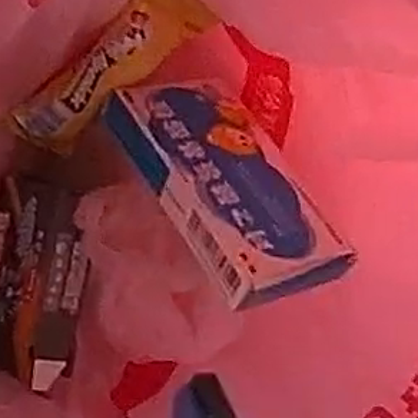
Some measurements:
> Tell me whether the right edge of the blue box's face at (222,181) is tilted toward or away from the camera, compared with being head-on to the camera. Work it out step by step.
Normal (right, down, forward): x=0.33, y=-0.58, z=-0.75
Result: away
